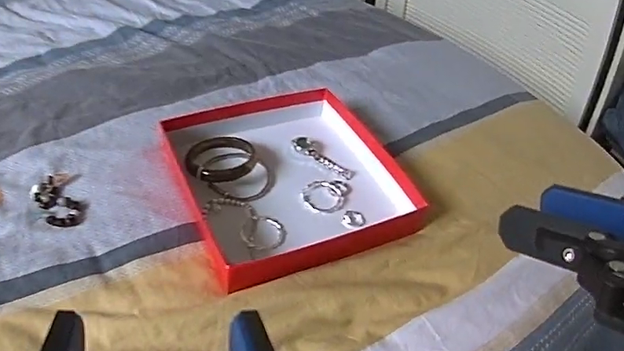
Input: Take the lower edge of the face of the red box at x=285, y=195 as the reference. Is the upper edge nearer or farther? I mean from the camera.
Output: farther
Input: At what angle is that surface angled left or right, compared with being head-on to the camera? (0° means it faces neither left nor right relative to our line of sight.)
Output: right by 9°
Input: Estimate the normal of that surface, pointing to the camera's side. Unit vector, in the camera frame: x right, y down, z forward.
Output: x=0.15, y=-0.73, z=-0.67
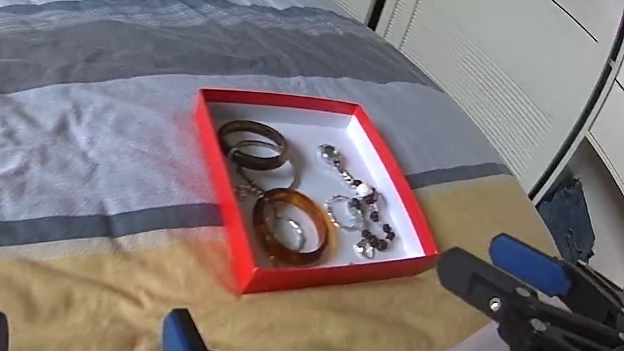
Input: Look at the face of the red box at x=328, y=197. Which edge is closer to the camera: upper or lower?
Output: the lower edge
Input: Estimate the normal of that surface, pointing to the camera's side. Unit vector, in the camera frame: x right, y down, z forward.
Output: x=0.42, y=-0.66, z=-0.63
